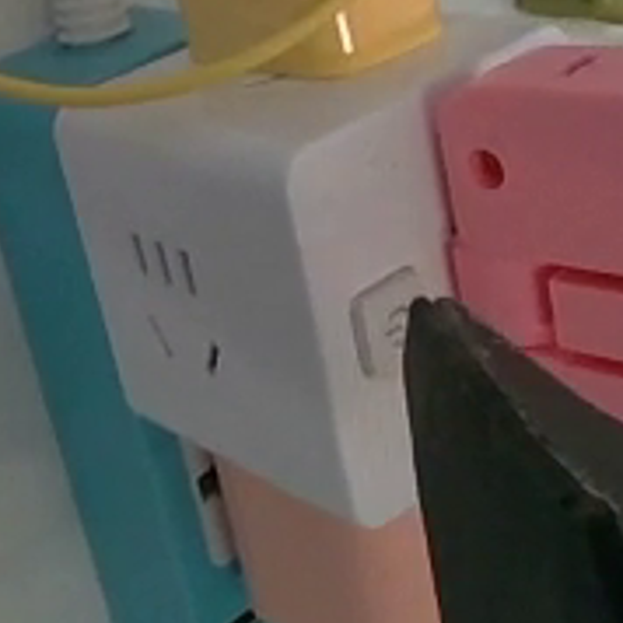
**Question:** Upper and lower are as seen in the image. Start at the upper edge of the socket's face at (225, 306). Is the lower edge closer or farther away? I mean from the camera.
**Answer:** Farther away.

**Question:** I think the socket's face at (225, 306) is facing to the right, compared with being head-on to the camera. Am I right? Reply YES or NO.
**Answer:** NO

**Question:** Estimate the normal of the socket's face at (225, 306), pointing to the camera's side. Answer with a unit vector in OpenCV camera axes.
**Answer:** [-0.68, 0.46, -0.57]

